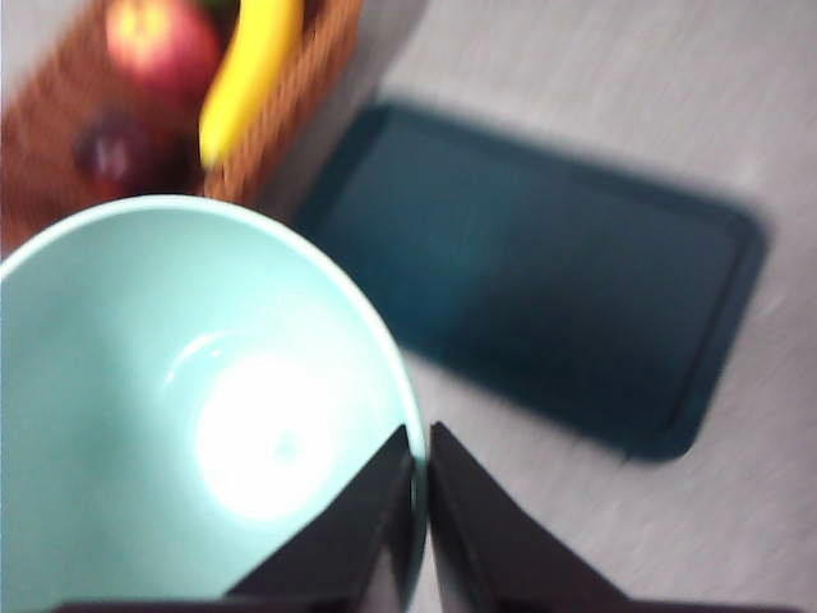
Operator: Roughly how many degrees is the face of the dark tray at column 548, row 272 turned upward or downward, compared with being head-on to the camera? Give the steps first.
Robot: Normal (right, down, forward): x=-0.21, y=-0.32, z=-0.93
Result: 22 degrees up
